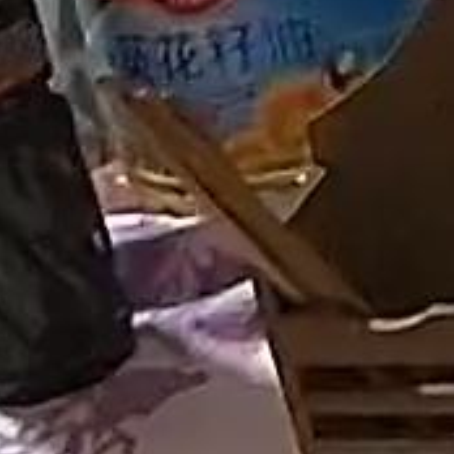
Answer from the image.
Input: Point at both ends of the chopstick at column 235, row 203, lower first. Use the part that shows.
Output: column 350, row 324 and column 121, row 82
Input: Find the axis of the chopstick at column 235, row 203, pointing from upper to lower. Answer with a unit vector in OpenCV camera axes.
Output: [0.61, 0.64, 0.47]
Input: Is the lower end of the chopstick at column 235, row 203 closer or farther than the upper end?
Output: Farther
